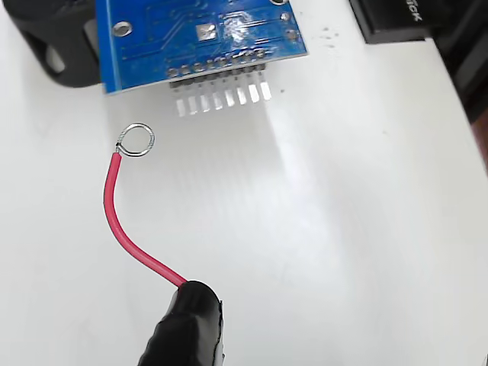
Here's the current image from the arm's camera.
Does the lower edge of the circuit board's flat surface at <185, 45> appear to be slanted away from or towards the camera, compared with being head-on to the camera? towards
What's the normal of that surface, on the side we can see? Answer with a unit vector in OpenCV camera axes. (0.00, -0.31, -0.95)
